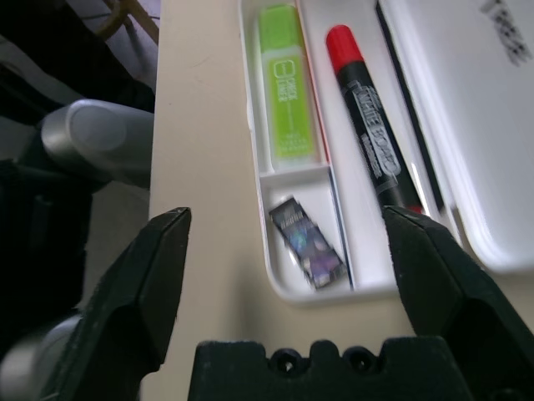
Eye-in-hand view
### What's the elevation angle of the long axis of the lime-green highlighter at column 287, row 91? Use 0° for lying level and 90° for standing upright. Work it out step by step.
Ends: upper column 278, row 5; lower column 294, row 167
Axis, lower to upper (right, down, forward): x=-0.06, y=-0.94, z=0.34
Up: x=-0.21, y=-0.34, z=-0.92
Result: 1 degree

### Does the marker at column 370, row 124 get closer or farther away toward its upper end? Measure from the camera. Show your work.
Ends: upper column 335, row 26; lower column 403, row 217
Axis, lower to upper (right, down, forward): x=-0.16, y=-0.91, z=0.39
Result: farther away

